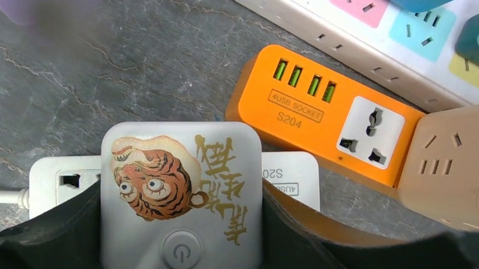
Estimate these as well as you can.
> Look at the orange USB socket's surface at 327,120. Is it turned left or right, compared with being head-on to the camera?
right
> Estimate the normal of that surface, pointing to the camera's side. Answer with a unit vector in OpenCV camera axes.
x=0.26, y=-0.02, z=-0.96
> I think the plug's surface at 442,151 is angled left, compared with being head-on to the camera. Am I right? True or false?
true
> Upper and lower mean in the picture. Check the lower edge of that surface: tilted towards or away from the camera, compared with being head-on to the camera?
towards the camera
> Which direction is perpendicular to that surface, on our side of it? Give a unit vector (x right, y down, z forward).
x=-0.90, y=-0.36, z=-0.26
